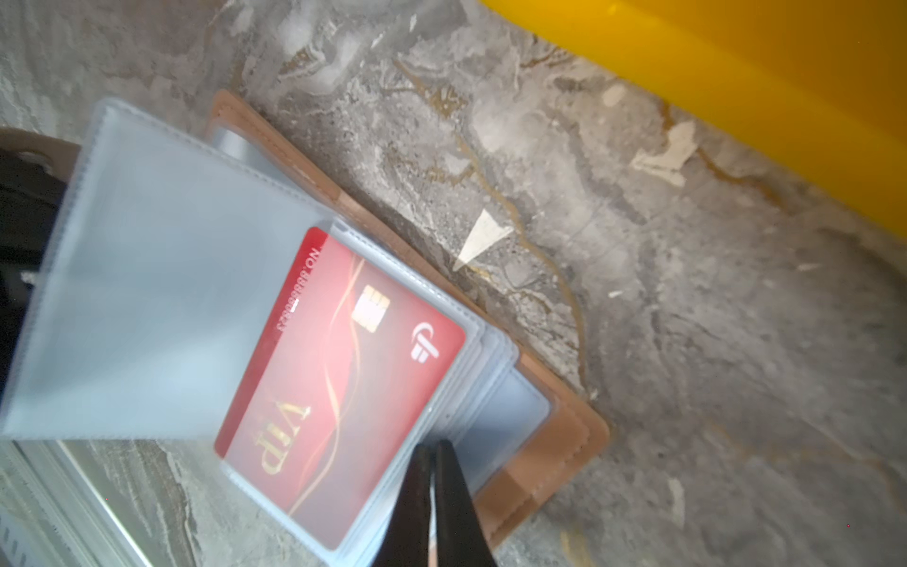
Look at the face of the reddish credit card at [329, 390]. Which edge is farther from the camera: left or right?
Left
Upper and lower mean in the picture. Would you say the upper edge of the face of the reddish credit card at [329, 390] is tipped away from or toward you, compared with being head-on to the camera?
Toward
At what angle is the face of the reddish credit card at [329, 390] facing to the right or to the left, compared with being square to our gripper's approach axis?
13 degrees left
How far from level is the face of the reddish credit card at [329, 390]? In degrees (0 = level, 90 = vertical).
7 degrees
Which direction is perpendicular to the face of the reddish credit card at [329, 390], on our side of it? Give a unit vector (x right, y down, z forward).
[-0.16, 0.12, -0.98]
